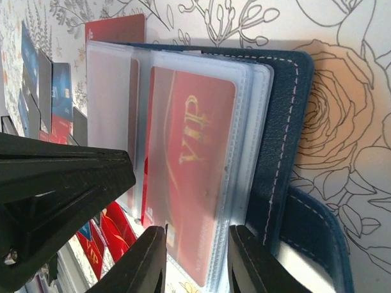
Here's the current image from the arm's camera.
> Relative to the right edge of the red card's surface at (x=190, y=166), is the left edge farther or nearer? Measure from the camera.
Farther.
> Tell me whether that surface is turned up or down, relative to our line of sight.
Down.
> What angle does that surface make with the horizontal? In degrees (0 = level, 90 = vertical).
2 degrees.
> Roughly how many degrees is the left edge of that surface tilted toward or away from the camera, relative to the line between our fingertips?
Away by 45 degrees.
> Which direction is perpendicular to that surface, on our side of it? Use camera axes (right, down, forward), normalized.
x=-0.73, y=0.13, z=-0.67
